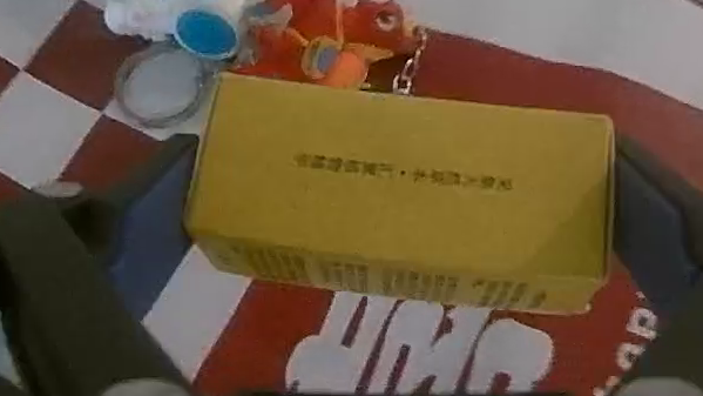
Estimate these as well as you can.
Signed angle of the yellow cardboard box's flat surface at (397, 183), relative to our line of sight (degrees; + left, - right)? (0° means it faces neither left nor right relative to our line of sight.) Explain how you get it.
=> Normal (right, down, forward): [-0.06, -0.32, -0.94]
Result: 1
